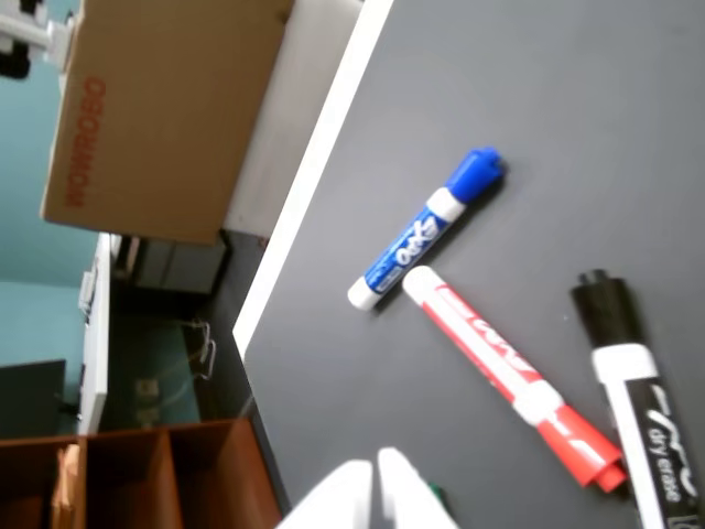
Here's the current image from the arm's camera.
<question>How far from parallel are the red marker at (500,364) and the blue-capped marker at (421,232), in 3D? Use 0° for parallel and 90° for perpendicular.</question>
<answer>73 degrees</answer>
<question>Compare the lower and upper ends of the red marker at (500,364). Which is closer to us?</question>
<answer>The lower end</answer>
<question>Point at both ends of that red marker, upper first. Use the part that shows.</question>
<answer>(410,271) and (617,485)</answer>
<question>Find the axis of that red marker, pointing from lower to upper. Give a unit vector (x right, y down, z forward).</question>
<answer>[-0.42, -0.53, 0.74]</answer>
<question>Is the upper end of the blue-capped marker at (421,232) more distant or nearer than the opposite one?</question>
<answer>Nearer</answer>
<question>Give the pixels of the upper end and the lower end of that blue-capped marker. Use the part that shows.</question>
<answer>(496,150) and (354,305)</answer>
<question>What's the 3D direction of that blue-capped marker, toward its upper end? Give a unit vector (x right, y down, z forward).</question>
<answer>[0.53, -0.64, -0.56]</answer>
